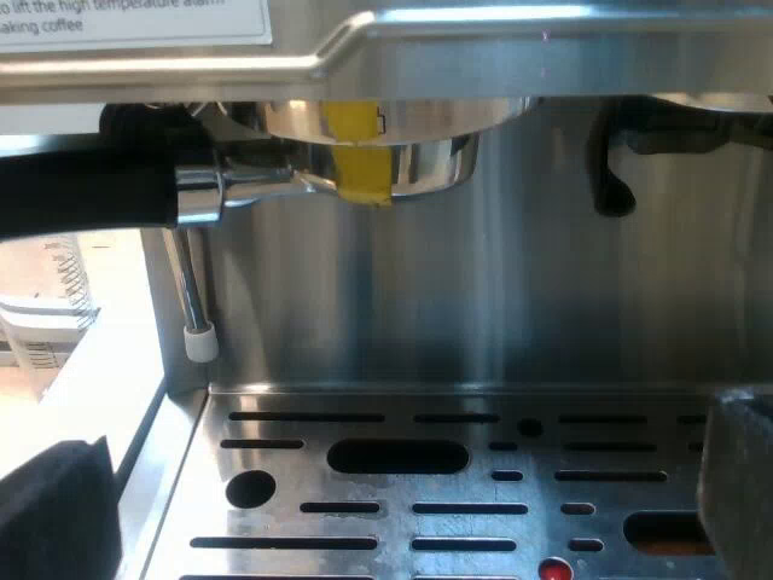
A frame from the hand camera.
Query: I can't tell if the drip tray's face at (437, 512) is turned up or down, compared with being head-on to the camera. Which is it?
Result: Up
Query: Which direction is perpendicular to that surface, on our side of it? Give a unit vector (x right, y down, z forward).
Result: (-0.03, -0.84, -0.54)
